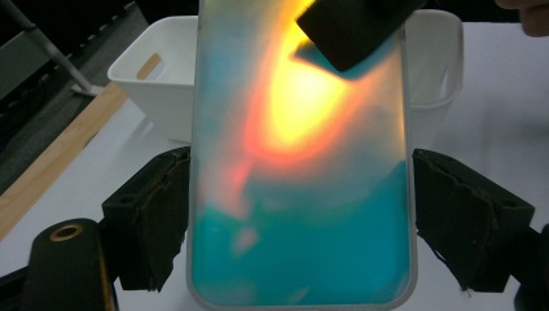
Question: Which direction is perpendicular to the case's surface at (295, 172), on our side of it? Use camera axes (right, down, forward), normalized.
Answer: x=0.00, y=-0.18, z=-0.98

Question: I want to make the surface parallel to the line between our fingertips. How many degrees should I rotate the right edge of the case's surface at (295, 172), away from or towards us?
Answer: 0°

